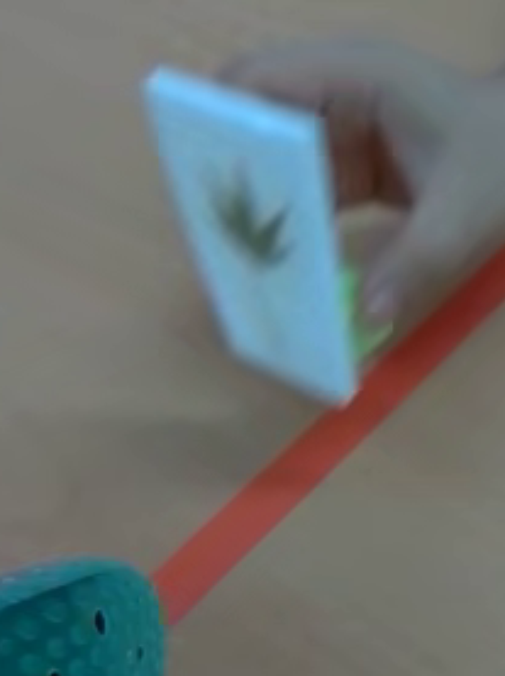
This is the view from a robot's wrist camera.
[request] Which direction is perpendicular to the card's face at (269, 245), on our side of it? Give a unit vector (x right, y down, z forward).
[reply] [-0.61, 0.55, -0.57]
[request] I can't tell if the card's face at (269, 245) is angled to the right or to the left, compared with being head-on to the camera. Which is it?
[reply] To the left
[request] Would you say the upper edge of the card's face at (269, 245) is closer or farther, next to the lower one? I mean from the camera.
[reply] Closer
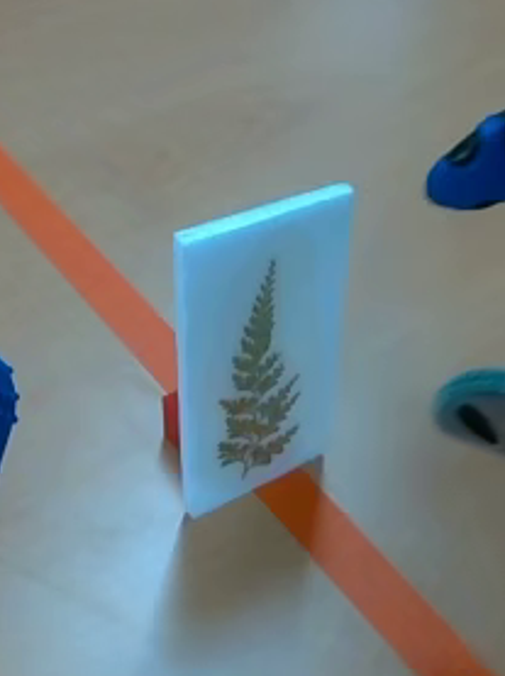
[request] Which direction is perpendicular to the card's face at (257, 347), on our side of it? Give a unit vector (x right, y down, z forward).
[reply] [0.53, 0.52, -0.67]
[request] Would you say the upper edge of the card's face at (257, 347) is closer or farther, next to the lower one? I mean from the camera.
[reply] Closer
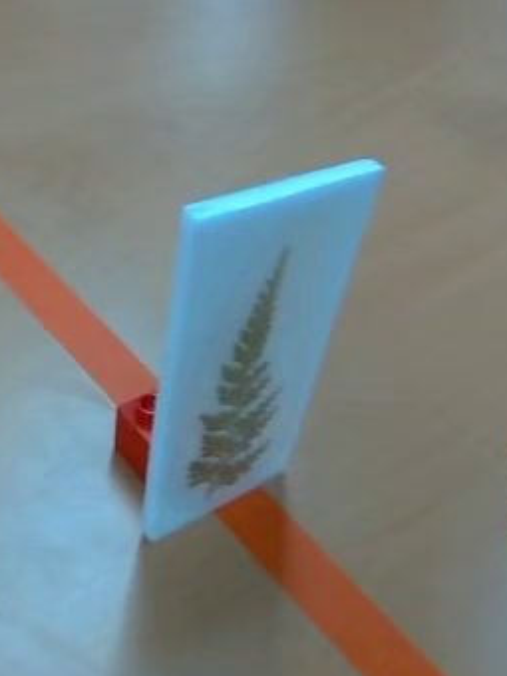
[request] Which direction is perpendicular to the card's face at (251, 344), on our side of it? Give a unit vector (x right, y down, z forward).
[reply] [0.62, 0.55, -0.56]
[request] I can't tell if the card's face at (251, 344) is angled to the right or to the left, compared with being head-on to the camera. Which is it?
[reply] To the right
